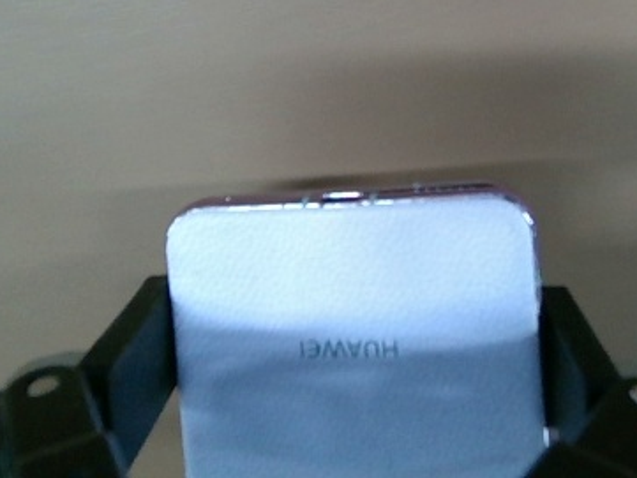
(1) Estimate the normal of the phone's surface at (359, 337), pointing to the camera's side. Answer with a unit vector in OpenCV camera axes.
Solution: x=-0.18, y=0.22, z=-0.96
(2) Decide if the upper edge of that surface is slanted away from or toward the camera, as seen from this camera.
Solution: toward
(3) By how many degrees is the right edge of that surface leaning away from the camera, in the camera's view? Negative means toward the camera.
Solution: -8
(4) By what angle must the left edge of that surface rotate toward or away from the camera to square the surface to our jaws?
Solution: turn it 3 deg toward the camera
